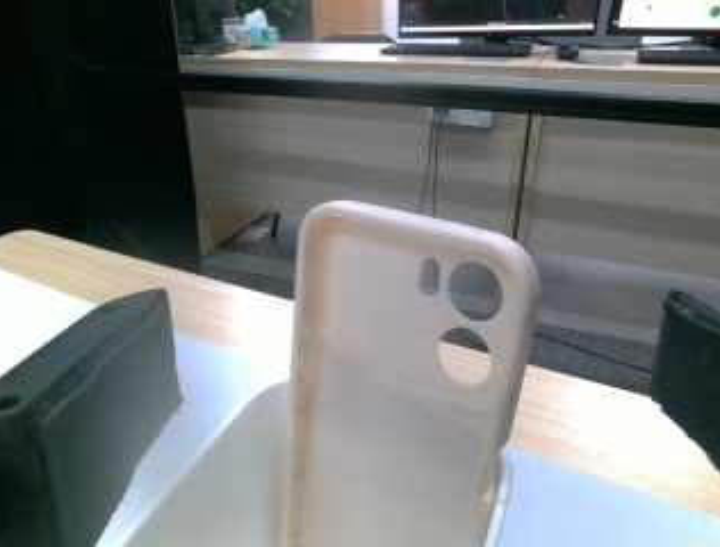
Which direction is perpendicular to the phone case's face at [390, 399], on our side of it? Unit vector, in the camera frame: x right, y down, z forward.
(-0.53, 0.20, -0.82)
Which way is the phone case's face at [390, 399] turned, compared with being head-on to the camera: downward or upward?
down
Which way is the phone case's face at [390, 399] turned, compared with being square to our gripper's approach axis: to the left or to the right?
left
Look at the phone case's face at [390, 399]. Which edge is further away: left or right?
left
